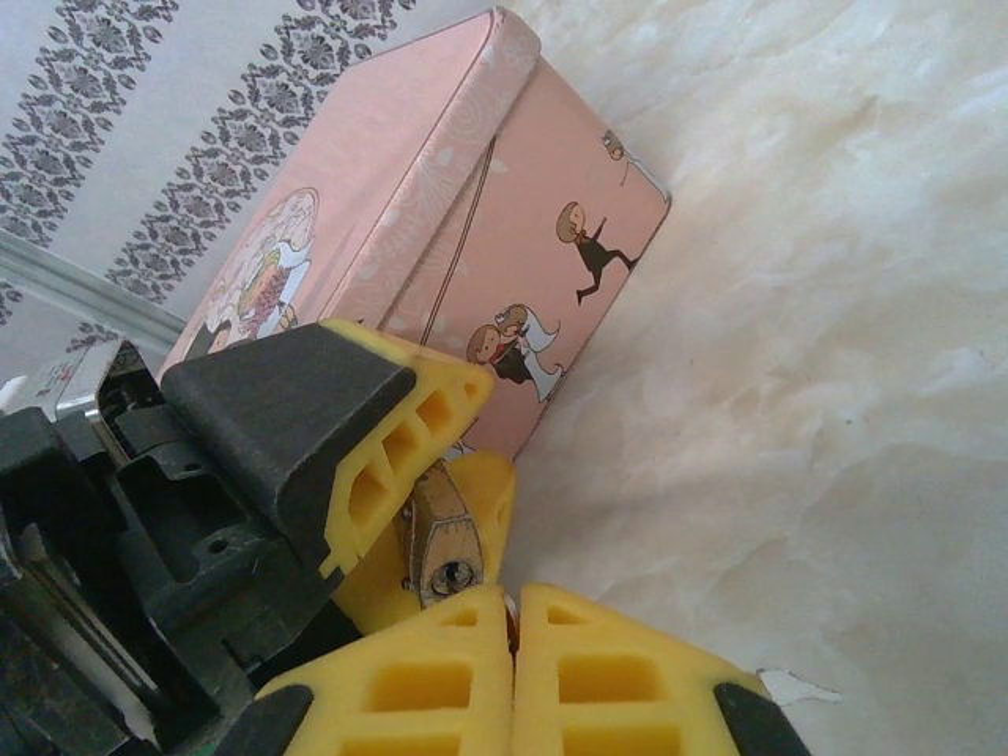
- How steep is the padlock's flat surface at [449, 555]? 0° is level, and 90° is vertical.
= 75 degrees
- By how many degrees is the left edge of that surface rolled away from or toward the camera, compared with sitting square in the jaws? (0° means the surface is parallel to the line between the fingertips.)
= 51 degrees toward
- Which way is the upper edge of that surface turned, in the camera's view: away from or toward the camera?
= toward
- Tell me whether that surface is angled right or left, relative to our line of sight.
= right
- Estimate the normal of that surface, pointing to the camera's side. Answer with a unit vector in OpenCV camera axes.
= (0.78, 0.15, -0.61)
